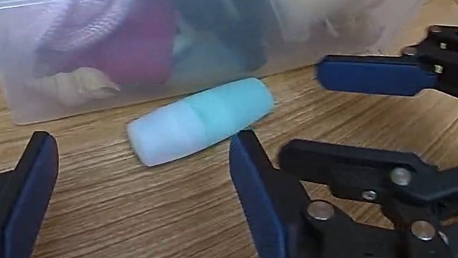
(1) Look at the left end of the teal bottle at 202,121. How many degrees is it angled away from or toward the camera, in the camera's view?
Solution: 30° toward
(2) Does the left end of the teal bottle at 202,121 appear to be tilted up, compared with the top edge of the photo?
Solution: no
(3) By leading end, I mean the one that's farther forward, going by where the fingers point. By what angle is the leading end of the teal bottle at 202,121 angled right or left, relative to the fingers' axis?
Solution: 63° right
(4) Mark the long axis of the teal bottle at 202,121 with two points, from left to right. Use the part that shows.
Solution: 132,149 and 270,90
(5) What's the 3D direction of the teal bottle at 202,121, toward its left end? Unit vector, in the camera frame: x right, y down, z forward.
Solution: [-0.77, 0.36, -0.53]
